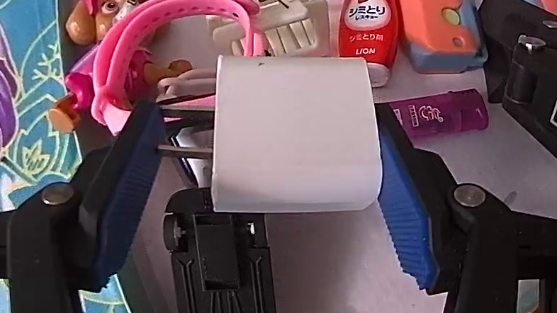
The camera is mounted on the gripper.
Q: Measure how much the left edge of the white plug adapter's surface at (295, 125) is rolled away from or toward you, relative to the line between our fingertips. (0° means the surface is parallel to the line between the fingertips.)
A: toward by 2 degrees
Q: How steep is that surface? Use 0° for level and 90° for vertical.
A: 4 degrees
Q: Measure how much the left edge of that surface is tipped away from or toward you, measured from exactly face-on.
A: toward by 7 degrees
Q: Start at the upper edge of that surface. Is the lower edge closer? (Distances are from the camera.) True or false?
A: true
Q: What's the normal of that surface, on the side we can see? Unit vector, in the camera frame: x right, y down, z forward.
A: (0.09, -0.28, -0.96)
